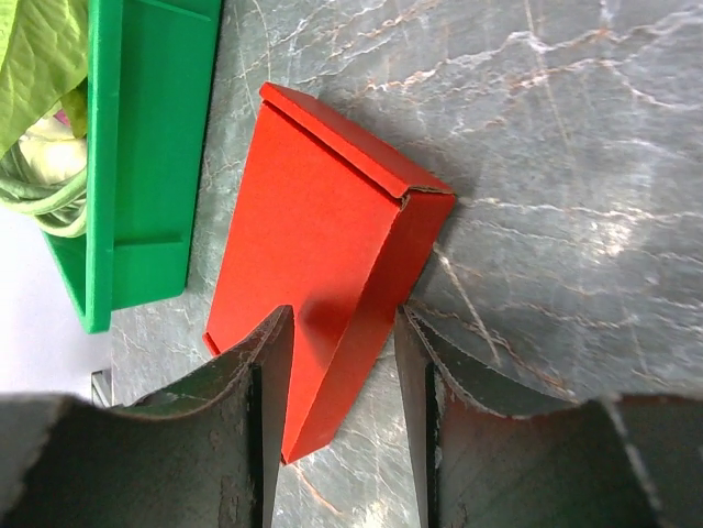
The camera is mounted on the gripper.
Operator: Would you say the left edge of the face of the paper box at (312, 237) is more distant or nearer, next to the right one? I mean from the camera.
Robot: more distant
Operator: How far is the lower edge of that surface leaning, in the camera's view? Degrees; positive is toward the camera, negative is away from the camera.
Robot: -3
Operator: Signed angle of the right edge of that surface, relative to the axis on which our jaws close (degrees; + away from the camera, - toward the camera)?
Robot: -48
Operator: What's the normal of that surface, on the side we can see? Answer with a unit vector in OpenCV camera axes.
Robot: [-0.73, 0.08, -0.68]
